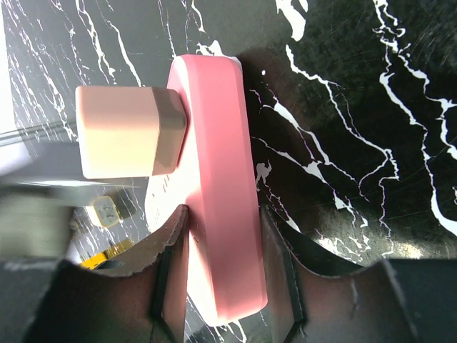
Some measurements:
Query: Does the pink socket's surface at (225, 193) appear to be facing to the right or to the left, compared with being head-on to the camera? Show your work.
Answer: Normal (right, down, forward): (0.24, -0.02, -0.97)
Result: Right
